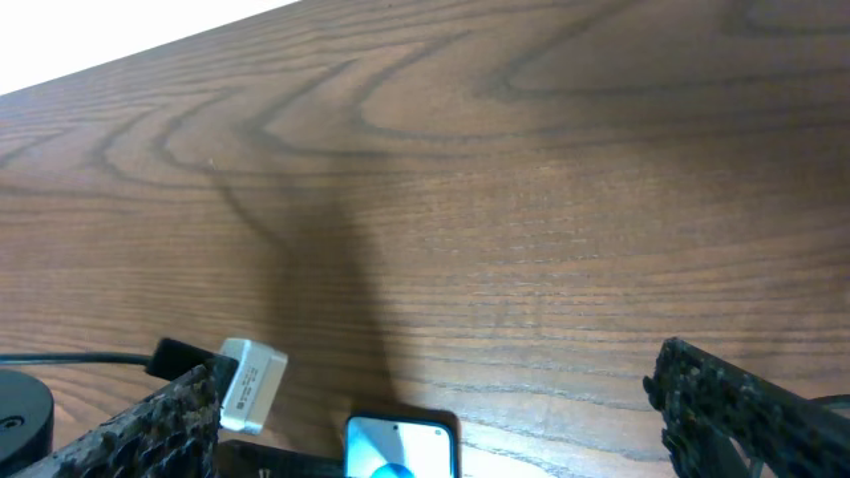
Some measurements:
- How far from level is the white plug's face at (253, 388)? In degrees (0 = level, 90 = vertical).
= 64 degrees
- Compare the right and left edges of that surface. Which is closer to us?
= left
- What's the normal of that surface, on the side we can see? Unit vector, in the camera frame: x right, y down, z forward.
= (0.69, -0.19, -0.70)
